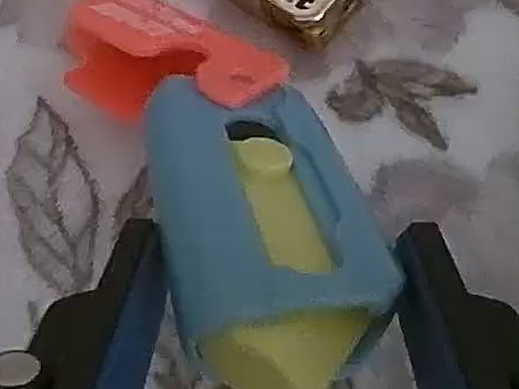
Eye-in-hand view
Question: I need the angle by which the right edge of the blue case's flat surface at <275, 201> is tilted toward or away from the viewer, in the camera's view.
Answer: away from the viewer by 3°

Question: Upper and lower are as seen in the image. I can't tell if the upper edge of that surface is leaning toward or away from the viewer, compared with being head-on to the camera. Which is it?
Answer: away from the viewer

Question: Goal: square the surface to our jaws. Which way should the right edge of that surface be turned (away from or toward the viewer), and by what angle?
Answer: turn it toward the viewer by 2°

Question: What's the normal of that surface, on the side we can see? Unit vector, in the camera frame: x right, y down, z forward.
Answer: [0.03, -0.57, -0.82]

